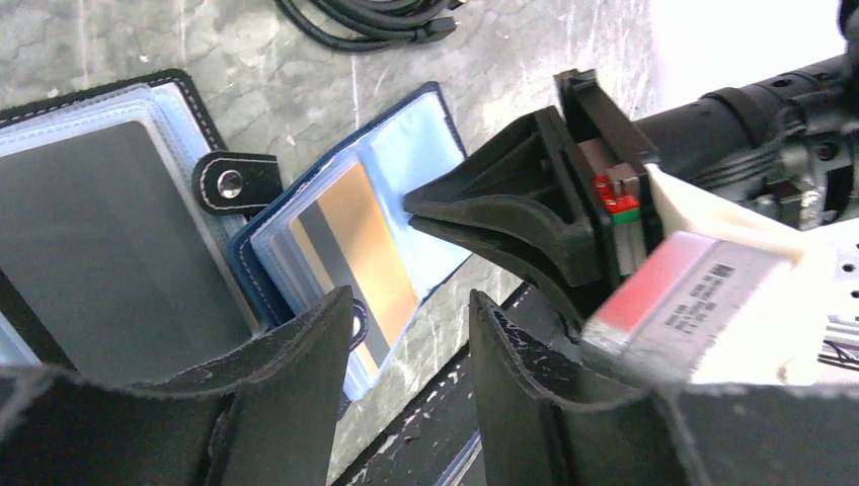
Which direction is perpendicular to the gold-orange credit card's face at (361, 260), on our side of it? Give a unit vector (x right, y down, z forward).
[0.88, -0.03, -0.48]

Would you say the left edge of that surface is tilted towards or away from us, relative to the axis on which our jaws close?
towards us

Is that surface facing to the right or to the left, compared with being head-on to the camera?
to the right

